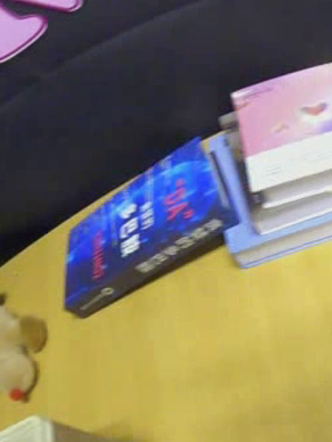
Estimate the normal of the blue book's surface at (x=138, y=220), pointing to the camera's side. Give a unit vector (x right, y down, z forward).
[-0.66, -0.53, -0.54]

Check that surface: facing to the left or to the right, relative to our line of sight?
to the left

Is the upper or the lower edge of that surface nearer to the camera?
the lower edge

